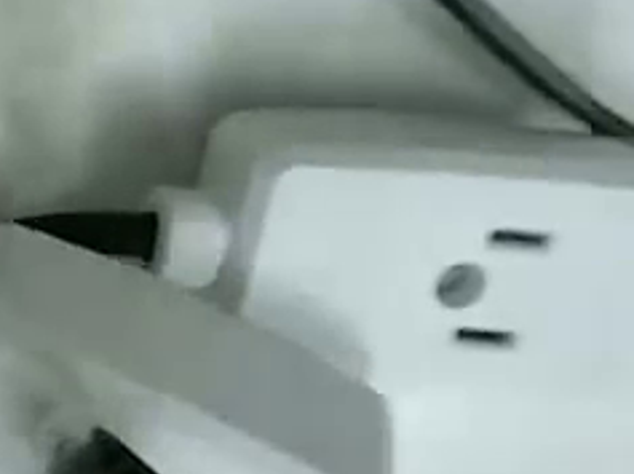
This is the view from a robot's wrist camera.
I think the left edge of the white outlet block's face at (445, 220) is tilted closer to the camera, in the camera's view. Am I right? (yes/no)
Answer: Yes.
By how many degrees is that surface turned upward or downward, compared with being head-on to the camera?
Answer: Down by 23°.
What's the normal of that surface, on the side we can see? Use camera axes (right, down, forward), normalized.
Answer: (0.41, 0.36, -0.84)
